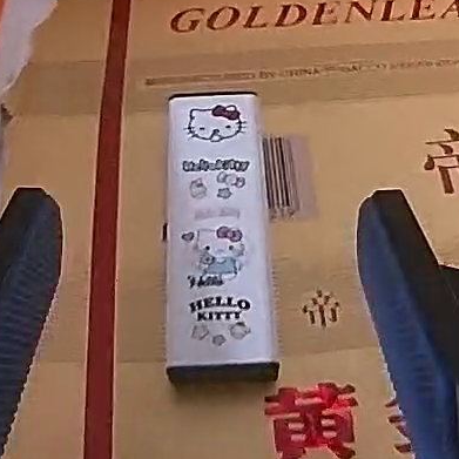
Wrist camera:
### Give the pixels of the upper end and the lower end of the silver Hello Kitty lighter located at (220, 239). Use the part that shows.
(213, 93) and (226, 383)

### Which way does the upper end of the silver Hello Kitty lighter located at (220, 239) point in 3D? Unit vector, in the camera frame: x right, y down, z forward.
[-0.05, -0.88, 0.48]

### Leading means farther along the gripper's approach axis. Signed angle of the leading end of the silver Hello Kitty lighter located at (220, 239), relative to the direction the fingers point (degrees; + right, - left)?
-2

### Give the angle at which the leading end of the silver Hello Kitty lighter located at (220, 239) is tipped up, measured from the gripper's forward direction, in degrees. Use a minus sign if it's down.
30

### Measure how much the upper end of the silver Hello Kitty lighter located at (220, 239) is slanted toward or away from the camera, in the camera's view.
Away by 29 degrees.

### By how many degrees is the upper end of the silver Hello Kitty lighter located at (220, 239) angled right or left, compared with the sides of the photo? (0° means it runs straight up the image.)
Left by 3 degrees.

